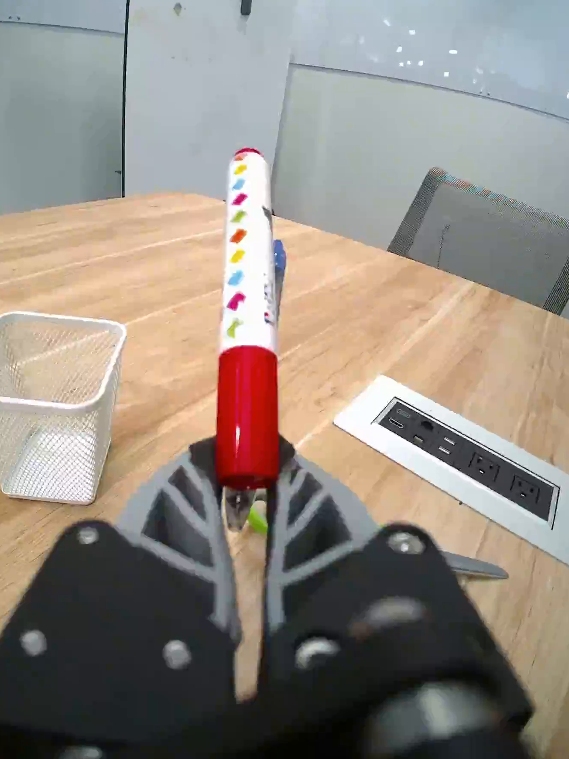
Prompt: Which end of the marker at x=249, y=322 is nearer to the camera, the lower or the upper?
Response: Lower

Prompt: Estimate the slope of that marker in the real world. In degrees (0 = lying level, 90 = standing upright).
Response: 26 deg

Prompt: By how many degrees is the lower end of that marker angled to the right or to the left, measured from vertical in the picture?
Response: 0 deg

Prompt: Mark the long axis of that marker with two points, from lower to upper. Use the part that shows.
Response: x=249, y=490 and x=249, y=148

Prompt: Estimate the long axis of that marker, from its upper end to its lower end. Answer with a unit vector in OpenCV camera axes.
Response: x=0.04, y=0.90, z=-0.44

